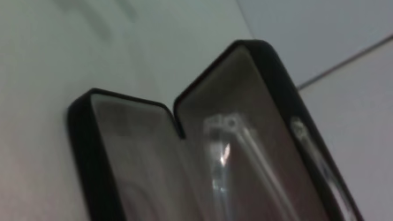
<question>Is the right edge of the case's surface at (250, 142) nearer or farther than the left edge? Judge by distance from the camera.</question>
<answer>Nearer</answer>
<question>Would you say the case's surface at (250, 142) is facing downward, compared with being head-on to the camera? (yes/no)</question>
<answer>Yes</answer>
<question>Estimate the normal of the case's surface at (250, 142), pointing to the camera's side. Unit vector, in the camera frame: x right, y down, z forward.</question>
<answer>(-0.75, 0.18, -0.64)</answer>
